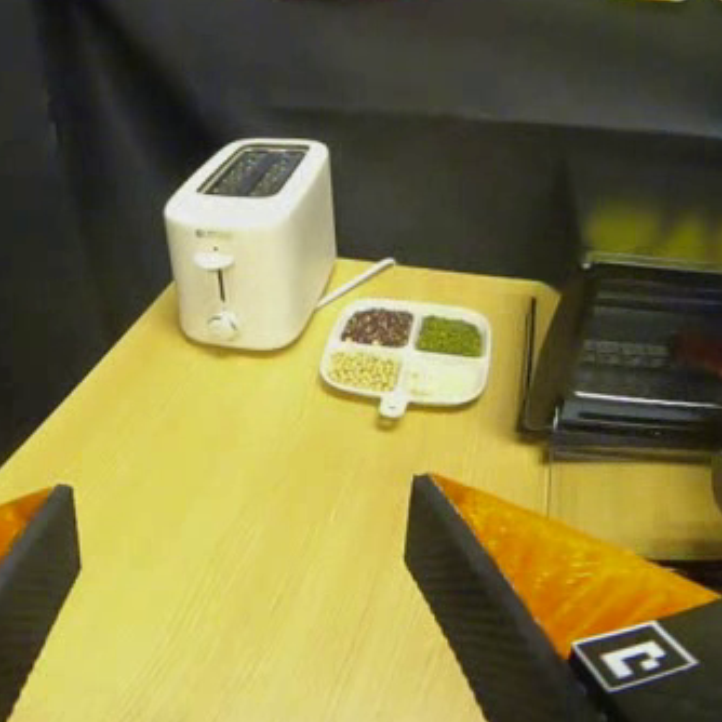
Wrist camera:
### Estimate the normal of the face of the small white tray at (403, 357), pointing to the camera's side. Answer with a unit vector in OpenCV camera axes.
x=0.02, y=-0.71, z=-0.71

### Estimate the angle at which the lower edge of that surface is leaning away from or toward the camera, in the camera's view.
Toward the camera by 45 degrees.

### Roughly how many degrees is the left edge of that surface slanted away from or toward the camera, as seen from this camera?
Toward the camera by 5 degrees.

